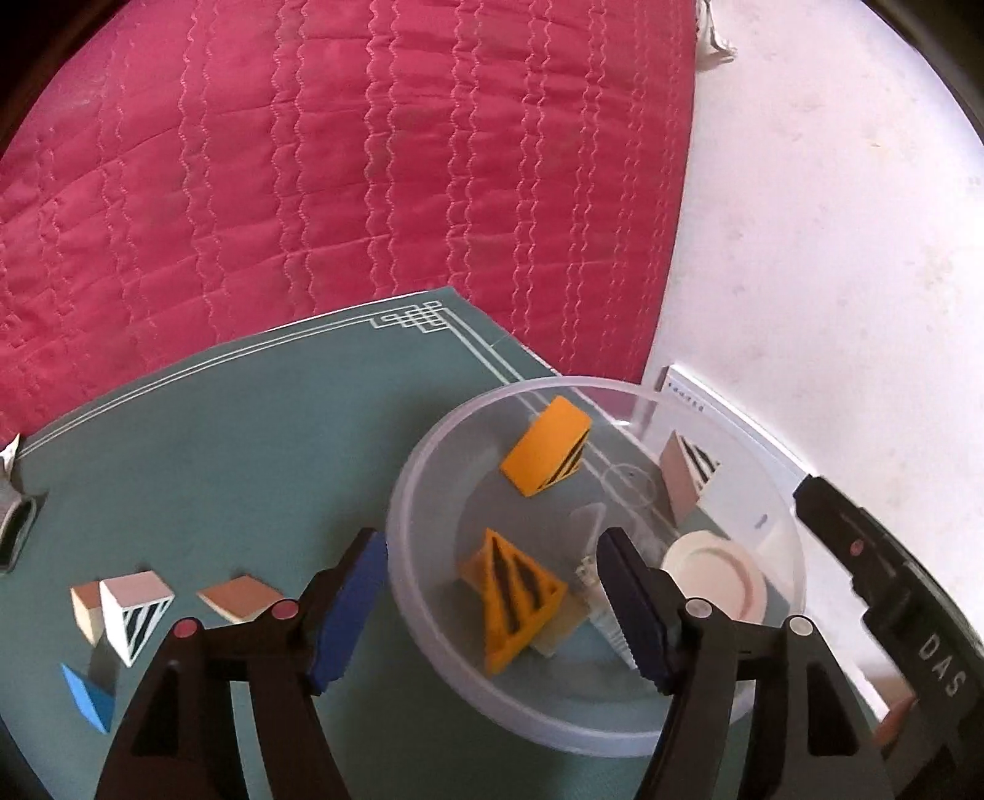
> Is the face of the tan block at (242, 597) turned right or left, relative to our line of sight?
Right.
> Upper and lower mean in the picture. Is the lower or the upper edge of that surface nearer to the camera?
Lower.
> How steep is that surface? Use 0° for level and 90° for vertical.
45°.
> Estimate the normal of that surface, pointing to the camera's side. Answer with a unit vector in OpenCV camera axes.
[0.24, -0.96, 0.11]
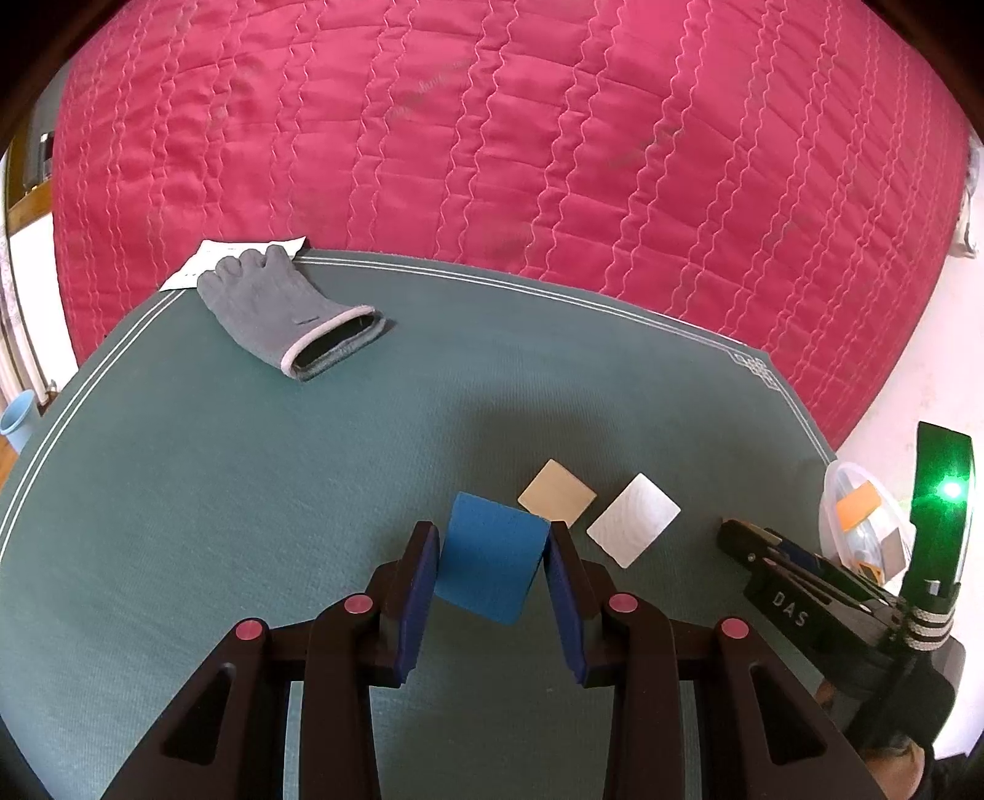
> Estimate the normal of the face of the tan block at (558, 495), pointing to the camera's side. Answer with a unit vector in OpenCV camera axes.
[-0.31, -0.20, -0.93]
